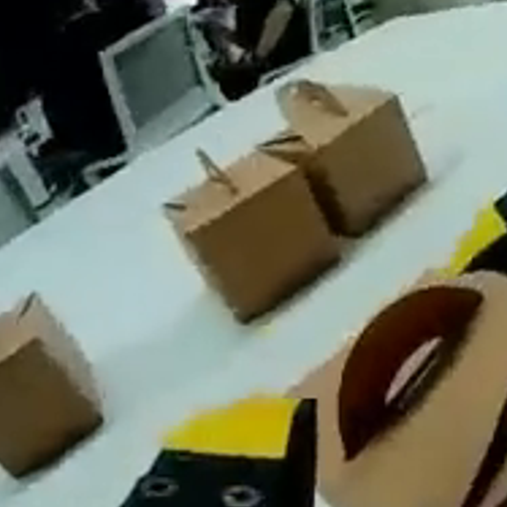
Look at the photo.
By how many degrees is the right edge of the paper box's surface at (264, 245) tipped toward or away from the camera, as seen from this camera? 21 deg away
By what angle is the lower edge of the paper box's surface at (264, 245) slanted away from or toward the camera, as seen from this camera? 14 deg away
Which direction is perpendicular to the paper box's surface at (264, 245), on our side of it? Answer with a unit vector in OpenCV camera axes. (0.33, 0.25, -0.91)
